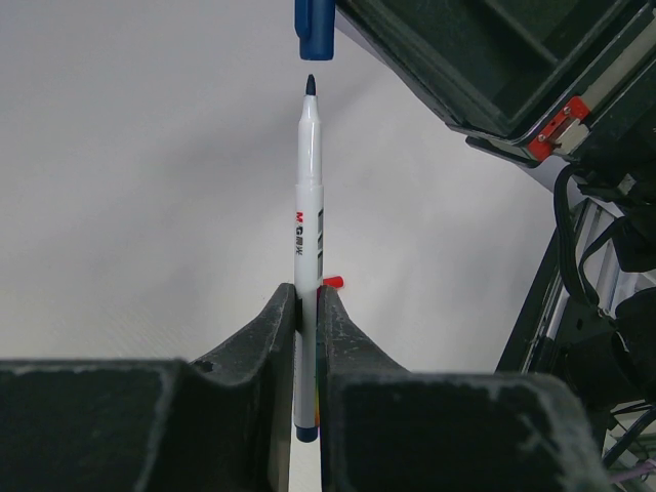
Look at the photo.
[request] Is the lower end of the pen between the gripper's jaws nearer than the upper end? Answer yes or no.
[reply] No
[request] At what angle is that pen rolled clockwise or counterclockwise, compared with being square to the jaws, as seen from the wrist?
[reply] CW by 2°
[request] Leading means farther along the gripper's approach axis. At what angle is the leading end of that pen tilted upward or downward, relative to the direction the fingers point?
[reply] Up by 46°
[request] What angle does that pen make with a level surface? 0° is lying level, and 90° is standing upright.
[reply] 36°
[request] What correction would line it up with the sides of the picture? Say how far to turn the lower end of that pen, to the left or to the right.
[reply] Turn it right by 1°
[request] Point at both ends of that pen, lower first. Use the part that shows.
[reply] [304, 442] and [312, 75]
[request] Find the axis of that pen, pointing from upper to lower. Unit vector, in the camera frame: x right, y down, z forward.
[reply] (-0.03, 0.99, 0.10)
